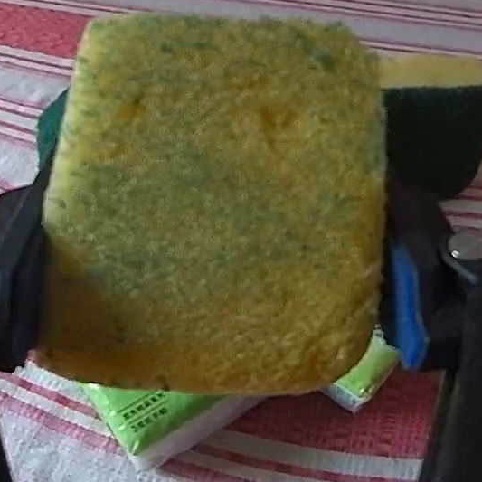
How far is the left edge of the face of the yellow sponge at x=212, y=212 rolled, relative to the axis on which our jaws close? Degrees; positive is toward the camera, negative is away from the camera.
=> -4
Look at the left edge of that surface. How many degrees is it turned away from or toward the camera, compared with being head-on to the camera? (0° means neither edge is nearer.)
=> 3 degrees away from the camera
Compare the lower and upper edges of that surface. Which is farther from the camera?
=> the upper edge
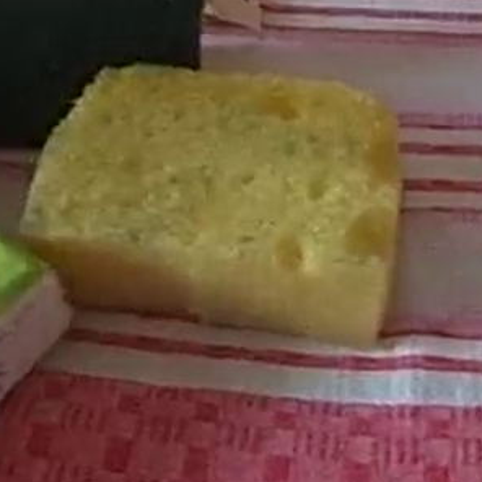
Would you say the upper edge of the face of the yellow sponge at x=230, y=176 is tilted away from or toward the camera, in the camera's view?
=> away from the camera
